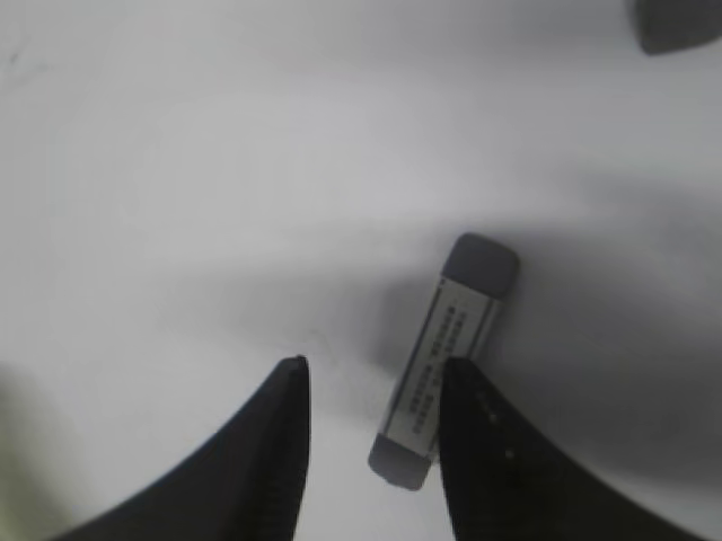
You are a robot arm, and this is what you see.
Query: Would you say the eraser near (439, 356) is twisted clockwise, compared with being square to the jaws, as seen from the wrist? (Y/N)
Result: Y
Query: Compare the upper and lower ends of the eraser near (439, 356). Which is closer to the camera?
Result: Upper
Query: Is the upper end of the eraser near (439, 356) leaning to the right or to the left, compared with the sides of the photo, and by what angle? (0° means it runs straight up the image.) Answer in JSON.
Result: {"direction": "right", "degrees": 26}
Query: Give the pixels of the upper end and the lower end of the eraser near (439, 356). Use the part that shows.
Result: (494, 242) and (380, 477)
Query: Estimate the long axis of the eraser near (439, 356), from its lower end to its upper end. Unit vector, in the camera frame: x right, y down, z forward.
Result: [0.37, -0.88, -0.31]
